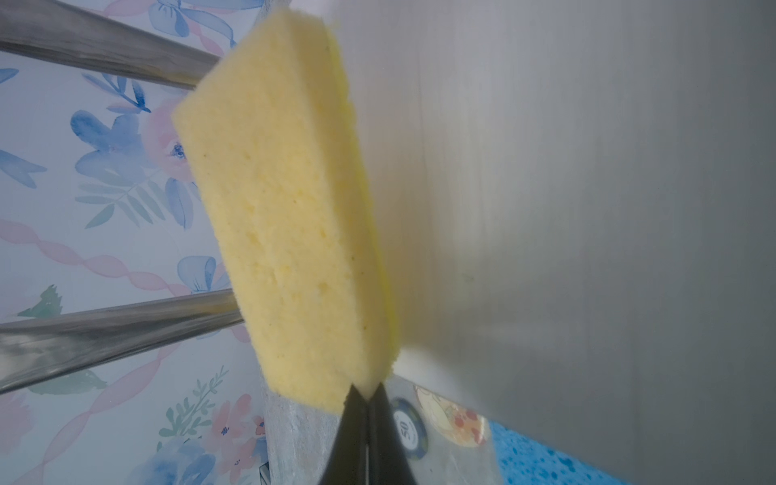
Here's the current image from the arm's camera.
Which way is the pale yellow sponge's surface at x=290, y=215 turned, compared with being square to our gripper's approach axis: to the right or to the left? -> To the left
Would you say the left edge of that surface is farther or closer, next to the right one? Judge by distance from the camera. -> Farther
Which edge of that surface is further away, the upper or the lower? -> The lower edge
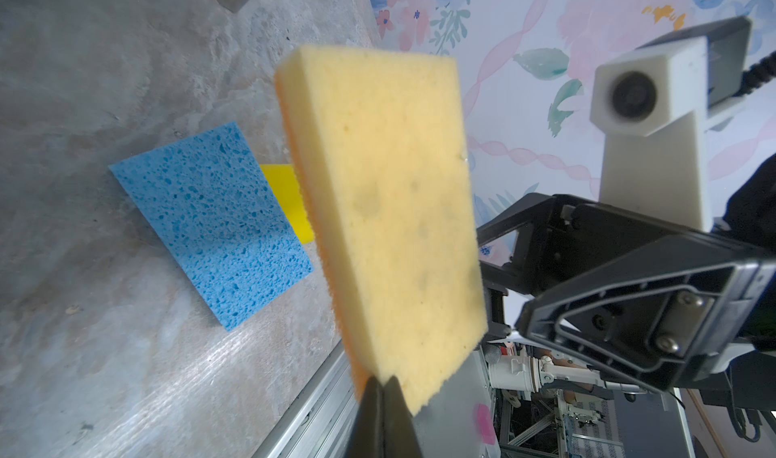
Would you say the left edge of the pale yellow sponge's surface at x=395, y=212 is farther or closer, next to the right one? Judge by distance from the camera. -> Closer
